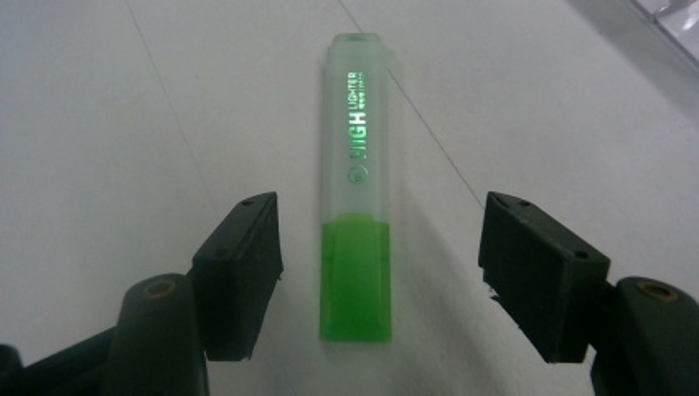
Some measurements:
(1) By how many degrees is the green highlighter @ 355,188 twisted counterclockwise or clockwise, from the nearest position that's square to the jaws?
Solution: 1 deg clockwise
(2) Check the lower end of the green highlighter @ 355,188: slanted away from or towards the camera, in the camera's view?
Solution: Towards
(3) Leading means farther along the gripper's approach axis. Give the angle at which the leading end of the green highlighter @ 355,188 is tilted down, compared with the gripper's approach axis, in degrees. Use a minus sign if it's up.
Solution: -54
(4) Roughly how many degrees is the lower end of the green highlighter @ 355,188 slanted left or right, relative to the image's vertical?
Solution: 1 deg left
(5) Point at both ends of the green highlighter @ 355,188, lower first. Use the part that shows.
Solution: 352,341 and 357,33
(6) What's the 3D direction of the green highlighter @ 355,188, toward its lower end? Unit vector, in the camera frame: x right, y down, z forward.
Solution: [-0.02, 0.95, -0.31]
